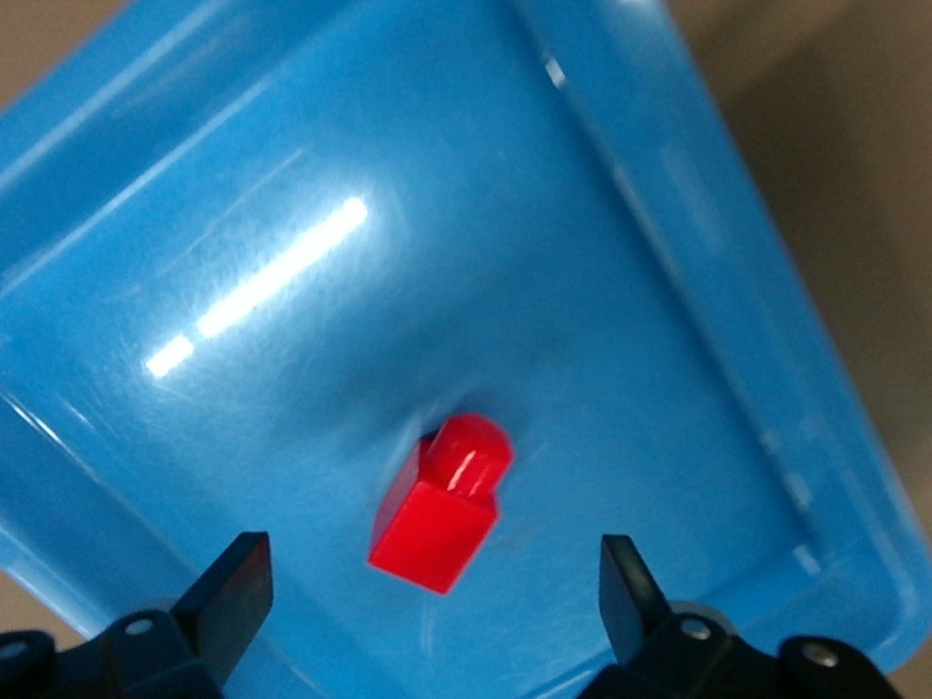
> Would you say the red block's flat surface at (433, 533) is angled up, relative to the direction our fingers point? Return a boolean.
False
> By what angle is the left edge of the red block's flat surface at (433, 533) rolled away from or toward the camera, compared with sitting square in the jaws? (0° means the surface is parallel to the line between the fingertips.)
4 degrees toward.
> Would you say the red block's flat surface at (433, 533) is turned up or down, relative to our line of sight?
Down.
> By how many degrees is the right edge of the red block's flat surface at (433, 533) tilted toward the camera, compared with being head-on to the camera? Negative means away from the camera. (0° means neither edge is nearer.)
-1
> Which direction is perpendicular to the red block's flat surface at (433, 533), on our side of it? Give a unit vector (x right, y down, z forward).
[0.06, 0.29, -0.96]
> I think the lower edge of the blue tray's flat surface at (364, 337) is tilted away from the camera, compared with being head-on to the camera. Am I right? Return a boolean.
True
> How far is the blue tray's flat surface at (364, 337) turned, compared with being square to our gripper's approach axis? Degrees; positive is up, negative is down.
-13
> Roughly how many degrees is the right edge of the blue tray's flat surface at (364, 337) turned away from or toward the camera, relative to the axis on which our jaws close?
3 degrees away.
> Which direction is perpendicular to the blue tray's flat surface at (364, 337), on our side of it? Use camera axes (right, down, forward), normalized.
[0.05, 0.30, -0.95]
